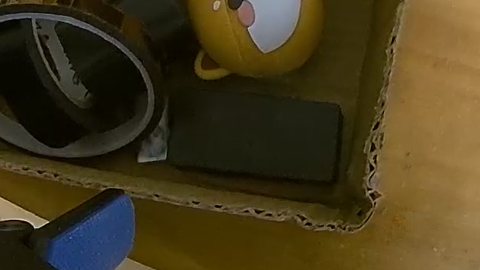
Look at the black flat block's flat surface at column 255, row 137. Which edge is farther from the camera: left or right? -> Left
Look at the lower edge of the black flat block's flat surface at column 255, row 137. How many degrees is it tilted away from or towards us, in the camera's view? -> 4° towards
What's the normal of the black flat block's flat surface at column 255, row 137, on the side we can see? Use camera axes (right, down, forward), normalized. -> x=-0.19, y=-0.08, z=-0.98
